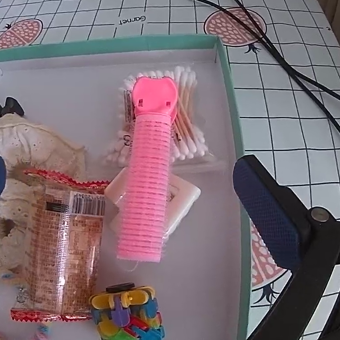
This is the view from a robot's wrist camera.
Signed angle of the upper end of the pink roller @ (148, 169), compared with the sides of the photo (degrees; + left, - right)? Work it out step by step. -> Ends: upper (157, 77); lower (136, 260)
Result: -7
